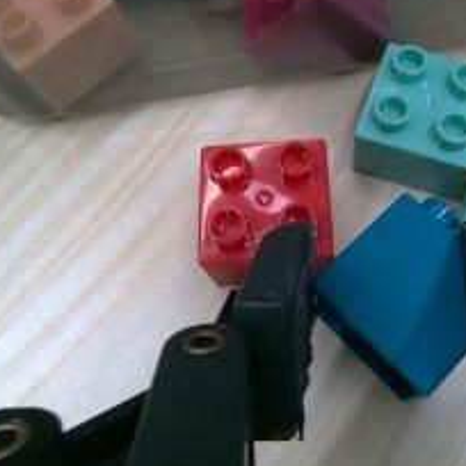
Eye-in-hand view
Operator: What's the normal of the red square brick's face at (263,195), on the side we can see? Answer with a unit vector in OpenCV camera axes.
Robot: x=-0.18, y=-0.32, z=-0.93
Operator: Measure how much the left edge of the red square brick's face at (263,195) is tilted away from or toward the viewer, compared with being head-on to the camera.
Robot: 8 deg away
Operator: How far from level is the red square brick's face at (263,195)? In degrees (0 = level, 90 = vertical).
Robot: 3 deg
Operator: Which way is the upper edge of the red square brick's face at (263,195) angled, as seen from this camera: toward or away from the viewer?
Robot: away
